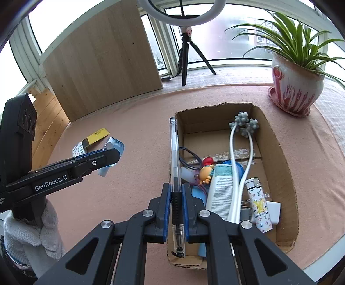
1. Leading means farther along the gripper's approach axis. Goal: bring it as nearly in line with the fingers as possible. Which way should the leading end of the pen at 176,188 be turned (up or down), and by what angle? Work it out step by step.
Ends: upper 173,116; lower 179,258
Axis, lower to upper (right, down, forward): x=-0.03, y=-0.88, z=0.47
Fingers: x=0.02, y=-0.19, z=0.98
Result: Turn it 52 degrees down.
